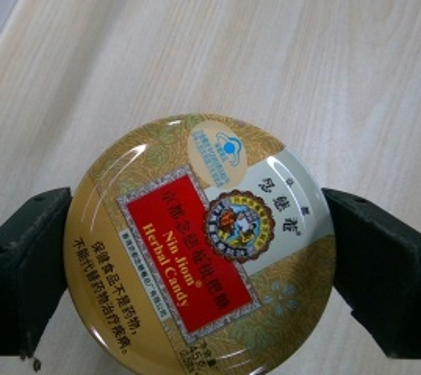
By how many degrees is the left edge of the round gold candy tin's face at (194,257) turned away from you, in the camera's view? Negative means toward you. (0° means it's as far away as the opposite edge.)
-3

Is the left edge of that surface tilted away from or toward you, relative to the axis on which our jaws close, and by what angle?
away by 2°

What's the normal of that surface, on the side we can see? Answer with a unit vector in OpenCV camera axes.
[0.10, -0.06, -0.99]

